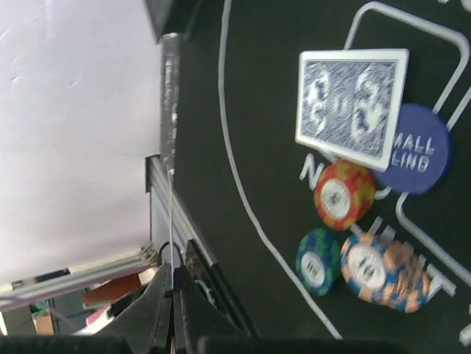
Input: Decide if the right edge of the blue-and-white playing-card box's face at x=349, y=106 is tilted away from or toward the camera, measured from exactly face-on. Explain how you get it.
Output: Normal (right, down, forward): (-0.89, 0.16, -0.43)
Result: Toward
